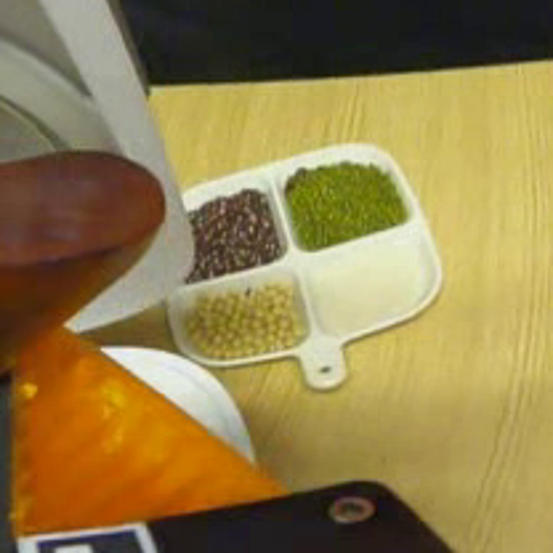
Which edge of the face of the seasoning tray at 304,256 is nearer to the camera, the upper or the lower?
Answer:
the lower edge
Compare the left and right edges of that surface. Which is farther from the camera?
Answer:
the left edge
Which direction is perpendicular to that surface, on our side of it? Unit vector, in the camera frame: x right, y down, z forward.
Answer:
(-0.20, -0.52, -0.83)
